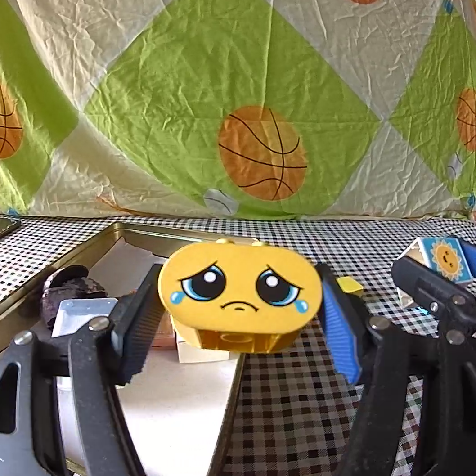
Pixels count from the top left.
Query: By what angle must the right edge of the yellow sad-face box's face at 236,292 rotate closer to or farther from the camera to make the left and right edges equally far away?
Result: Turn it 3° closer to the camera
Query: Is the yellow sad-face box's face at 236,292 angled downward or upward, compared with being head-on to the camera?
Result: Up
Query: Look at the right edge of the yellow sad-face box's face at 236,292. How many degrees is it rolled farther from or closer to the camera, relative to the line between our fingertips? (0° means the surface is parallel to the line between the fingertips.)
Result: 3° farther
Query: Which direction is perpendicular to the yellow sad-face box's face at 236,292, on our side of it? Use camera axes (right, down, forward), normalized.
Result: [0.06, -0.58, -0.81]
